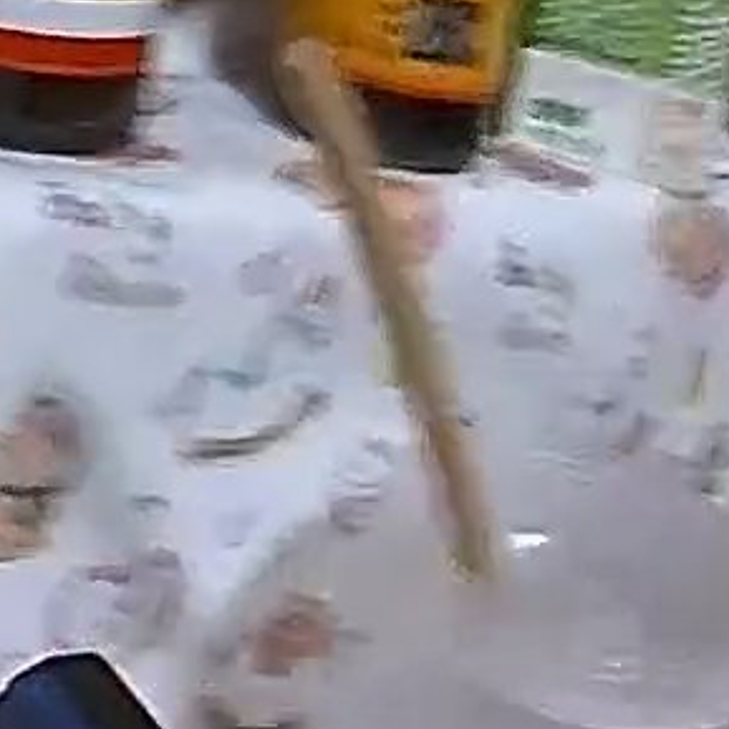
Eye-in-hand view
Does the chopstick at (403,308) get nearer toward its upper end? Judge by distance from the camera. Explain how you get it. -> Ends: upper (299,39); lower (486,583)
Axis, lower to upper (right, down, forward): (-0.29, -0.70, -0.66)
Result: Yep
